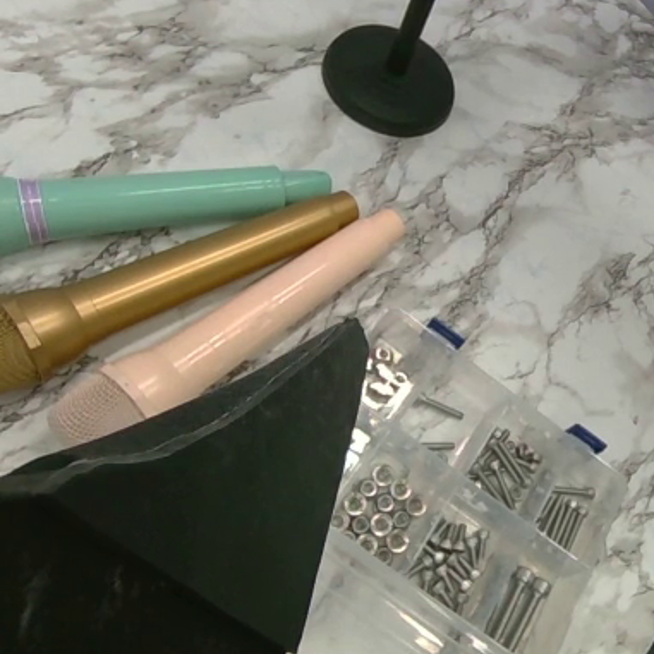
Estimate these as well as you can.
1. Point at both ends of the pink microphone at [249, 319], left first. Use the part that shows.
[62, 440] and [402, 220]
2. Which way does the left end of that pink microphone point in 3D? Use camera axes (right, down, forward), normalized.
(-0.69, 0.52, -0.50)
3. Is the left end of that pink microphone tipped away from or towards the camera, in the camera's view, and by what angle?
28° towards the camera
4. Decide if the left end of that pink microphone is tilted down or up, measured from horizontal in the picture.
down
